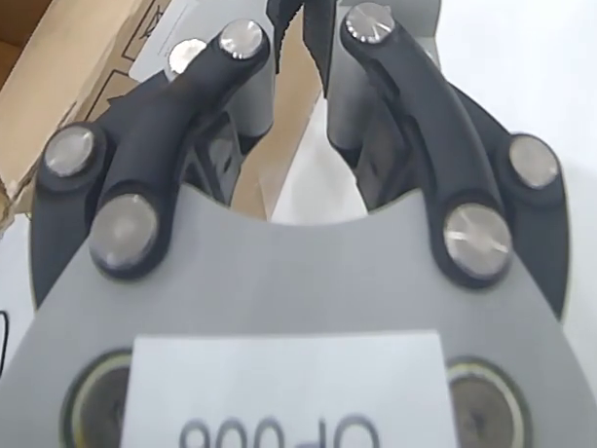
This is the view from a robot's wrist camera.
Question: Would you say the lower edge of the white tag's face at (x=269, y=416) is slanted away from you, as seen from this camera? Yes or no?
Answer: no

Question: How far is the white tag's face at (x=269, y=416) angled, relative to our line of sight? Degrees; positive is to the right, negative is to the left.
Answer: 0

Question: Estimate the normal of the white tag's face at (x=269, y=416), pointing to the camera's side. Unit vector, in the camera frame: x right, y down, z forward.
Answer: [0.03, -0.41, -0.91]

